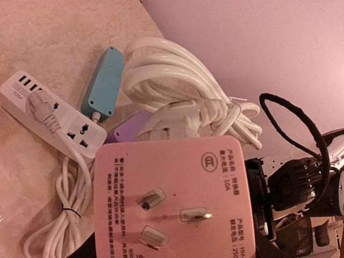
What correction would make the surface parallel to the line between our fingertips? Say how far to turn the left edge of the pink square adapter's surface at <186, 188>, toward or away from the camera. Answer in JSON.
{"turn": "none", "degrees": 0}
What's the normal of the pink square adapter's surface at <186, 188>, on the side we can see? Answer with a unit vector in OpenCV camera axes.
[-0.01, -0.39, -0.92]
